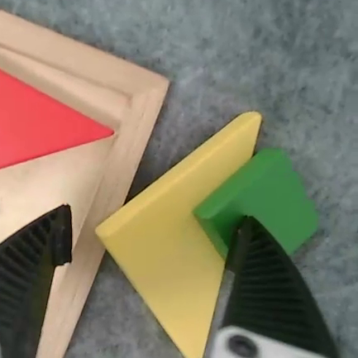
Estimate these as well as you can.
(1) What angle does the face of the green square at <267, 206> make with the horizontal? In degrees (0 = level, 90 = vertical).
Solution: 16 degrees.
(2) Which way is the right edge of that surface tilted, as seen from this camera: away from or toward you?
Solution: Away from me.
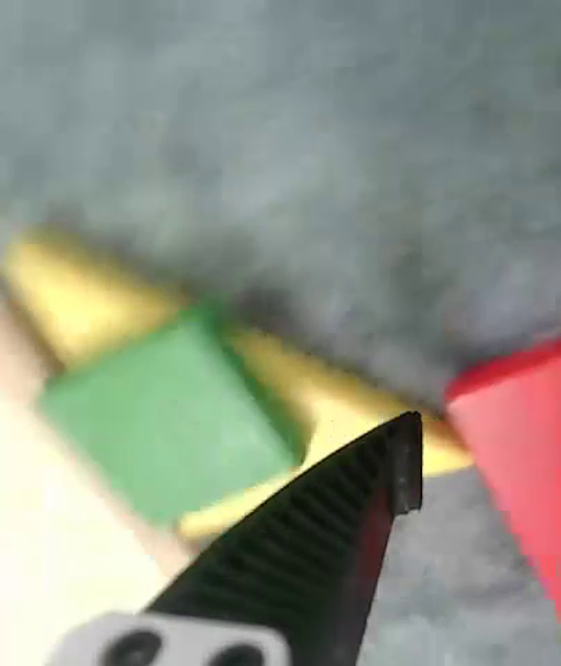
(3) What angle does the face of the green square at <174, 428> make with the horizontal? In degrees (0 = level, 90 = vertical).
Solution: 2 degrees.
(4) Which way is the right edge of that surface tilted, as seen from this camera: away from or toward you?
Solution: Toward me.
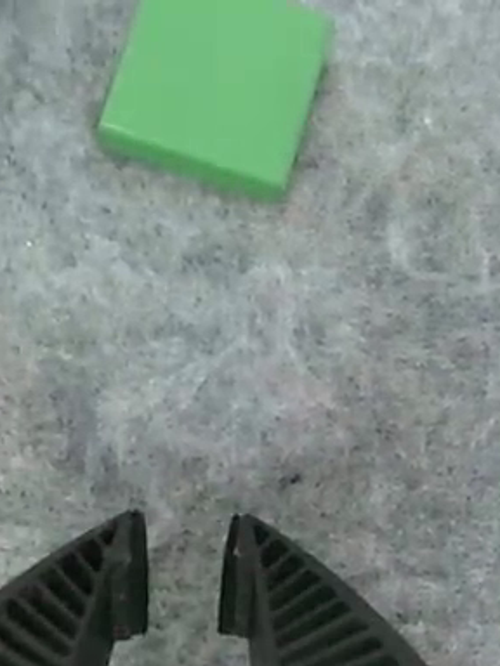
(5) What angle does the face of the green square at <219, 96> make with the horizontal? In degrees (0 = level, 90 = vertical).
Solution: 4 degrees.
